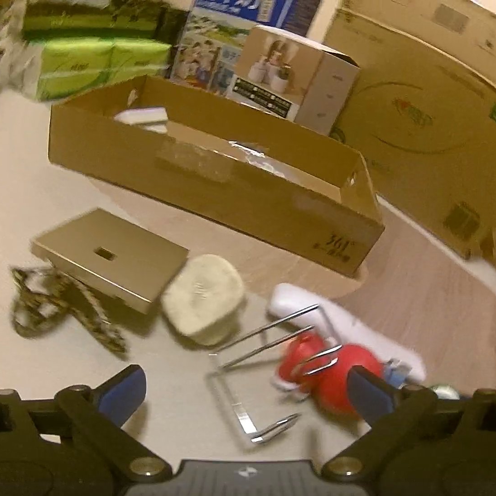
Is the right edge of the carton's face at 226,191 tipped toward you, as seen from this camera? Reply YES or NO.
YES
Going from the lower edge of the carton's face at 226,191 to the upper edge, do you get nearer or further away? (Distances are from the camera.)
Nearer.
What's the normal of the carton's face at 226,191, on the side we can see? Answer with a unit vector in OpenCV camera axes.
(-0.18, 0.58, -0.79)
